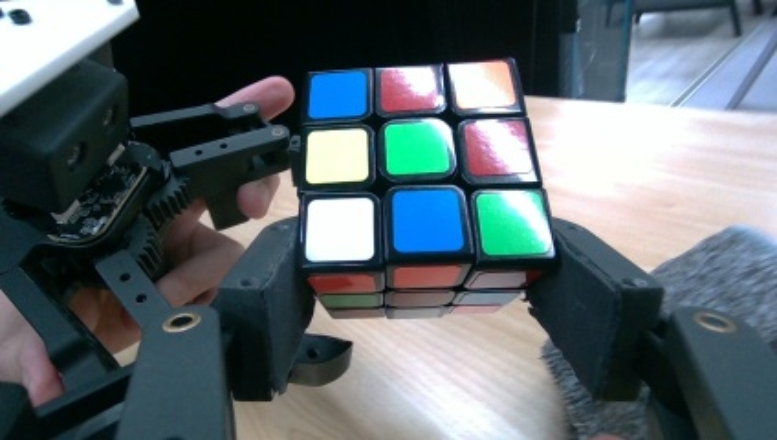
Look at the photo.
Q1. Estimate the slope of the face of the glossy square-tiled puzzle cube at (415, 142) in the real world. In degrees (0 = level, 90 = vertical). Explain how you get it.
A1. Normal (right, down, forward): [-0.01, -0.38, -0.93]
Up: [-0.22, -0.82, -0.53]
Result: 37 degrees

